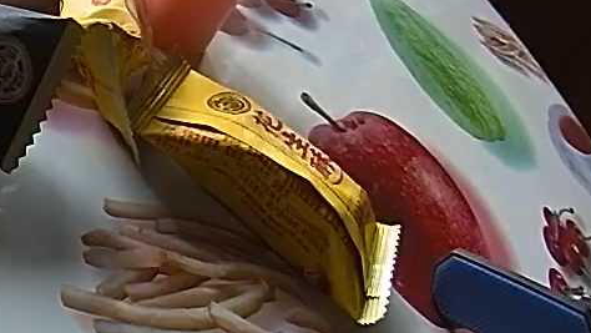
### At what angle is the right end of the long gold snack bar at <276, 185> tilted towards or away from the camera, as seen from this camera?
1 degree away

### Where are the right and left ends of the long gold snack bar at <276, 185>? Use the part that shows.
<391, 302> and <152, 76>

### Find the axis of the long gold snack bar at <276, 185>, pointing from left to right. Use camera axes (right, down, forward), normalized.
x=0.77, y=0.64, z=0.02

